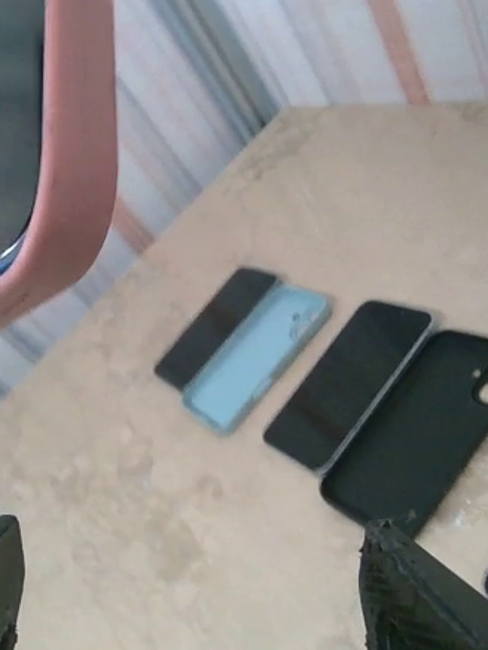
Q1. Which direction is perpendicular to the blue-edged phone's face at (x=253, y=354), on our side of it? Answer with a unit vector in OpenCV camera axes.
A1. (-0.51, -0.63, -0.59)

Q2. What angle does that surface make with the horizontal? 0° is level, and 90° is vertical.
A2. 1°.

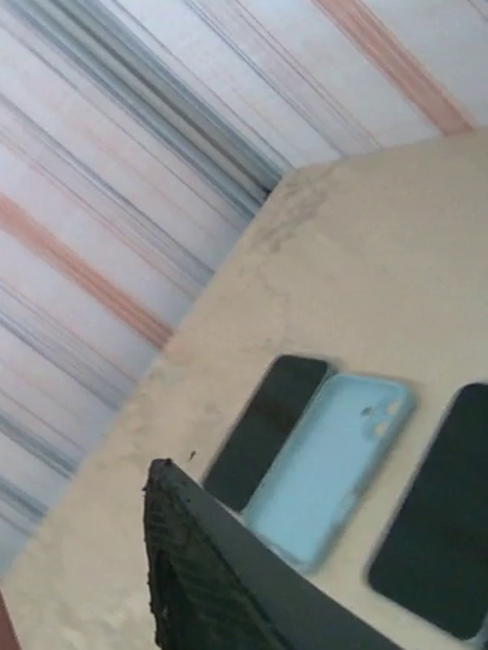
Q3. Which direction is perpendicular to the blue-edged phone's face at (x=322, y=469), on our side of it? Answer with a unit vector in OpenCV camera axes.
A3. (-0.65, -0.57, -0.51)

